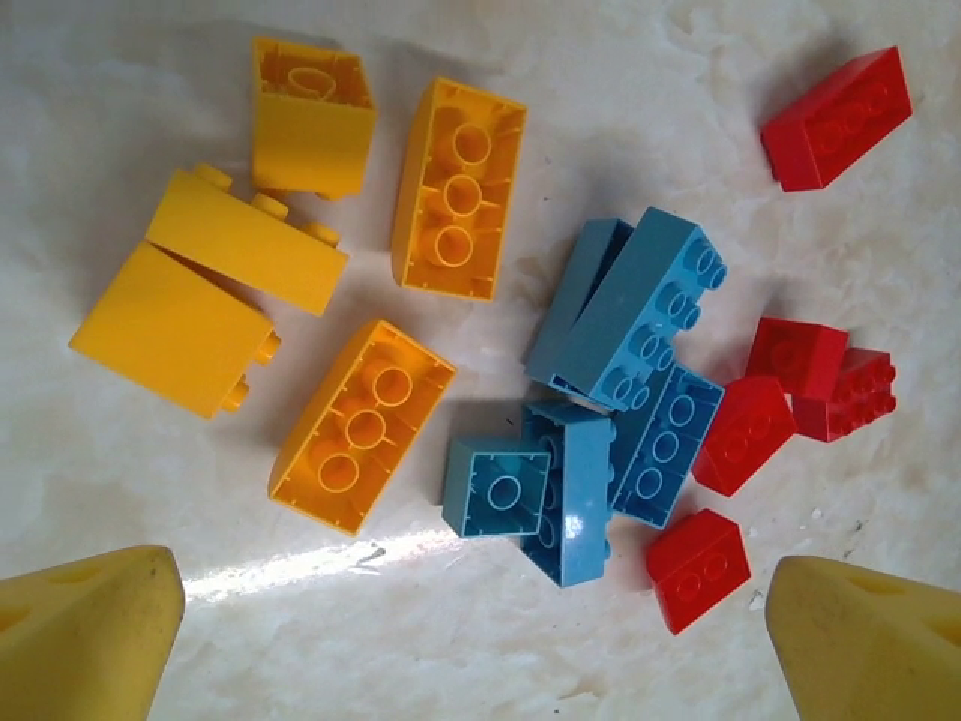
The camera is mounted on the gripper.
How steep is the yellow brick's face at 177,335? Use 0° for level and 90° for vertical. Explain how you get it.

Normal (right, down, forward): x=0.42, y=0.16, z=-0.90
Up: x=0.41, y=0.17, z=-0.90
Result: 1 degree

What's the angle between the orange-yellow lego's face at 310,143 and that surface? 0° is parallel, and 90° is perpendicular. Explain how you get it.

Normal (right, down, forward): x=0.27, y=0.76, z=-0.59
Other normal: x=0.42, y=0.16, z=-0.90
Result: 40 degrees

